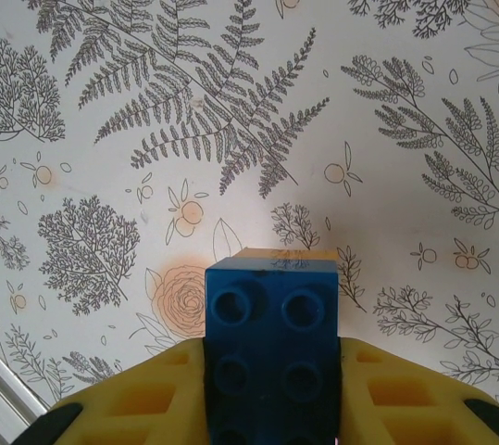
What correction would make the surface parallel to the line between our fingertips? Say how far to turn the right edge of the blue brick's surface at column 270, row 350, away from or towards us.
turn it 5° away from us
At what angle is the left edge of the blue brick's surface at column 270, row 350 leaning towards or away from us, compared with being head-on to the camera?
5° away from us
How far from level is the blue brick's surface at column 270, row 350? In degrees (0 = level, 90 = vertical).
12°
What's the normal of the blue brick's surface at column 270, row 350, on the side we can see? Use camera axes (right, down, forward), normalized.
x=-0.13, y=-0.04, z=-0.99
